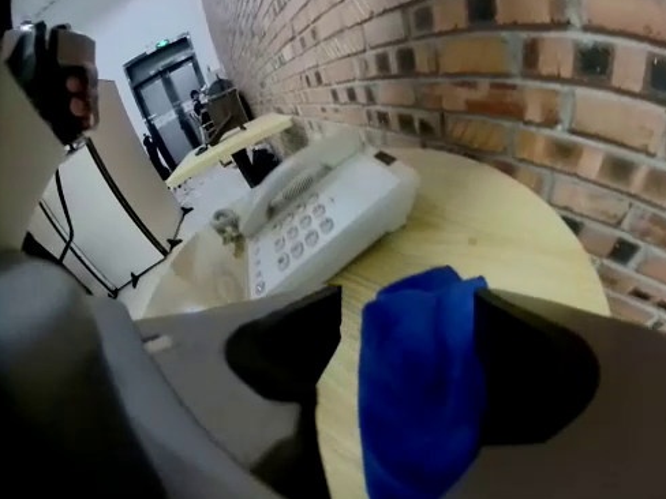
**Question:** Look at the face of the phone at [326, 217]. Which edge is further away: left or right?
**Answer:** Left.

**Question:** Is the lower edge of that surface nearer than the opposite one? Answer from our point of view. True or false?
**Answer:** True.

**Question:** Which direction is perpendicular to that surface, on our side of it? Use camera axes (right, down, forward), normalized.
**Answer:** [-0.56, -0.45, -0.70]

